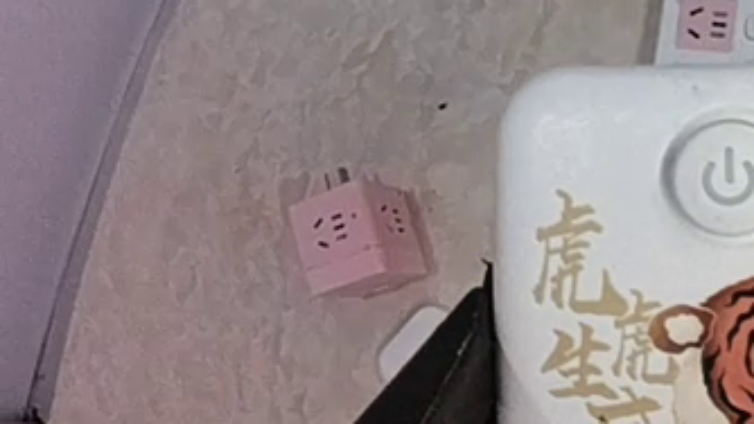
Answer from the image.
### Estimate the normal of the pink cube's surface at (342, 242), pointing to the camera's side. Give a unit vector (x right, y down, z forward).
[-0.51, -0.09, -0.86]

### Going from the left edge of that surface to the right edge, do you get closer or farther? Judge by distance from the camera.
closer

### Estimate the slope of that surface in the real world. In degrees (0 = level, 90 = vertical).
1°

